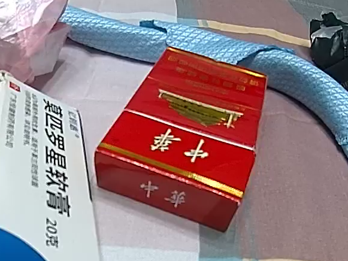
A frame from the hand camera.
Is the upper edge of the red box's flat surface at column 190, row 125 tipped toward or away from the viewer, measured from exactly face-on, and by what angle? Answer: away by 50°
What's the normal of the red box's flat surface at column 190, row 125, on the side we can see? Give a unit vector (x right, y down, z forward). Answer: x=0.12, y=-0.75, z=-0.65
